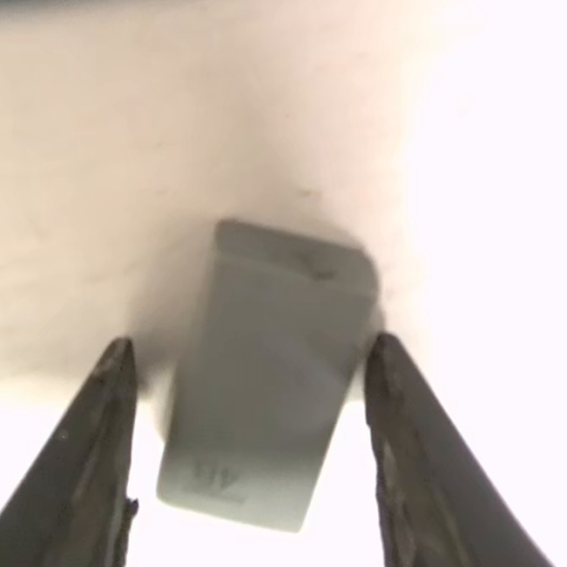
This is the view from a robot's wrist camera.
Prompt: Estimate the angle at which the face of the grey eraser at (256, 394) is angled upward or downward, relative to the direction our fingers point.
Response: up by 13 deg

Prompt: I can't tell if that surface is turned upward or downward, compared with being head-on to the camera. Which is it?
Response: down

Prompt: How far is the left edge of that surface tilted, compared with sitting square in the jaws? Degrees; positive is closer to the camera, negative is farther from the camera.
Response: -4

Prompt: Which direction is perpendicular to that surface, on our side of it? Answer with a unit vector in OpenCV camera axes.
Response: x=-0.03, y=0.58, z=-0.82

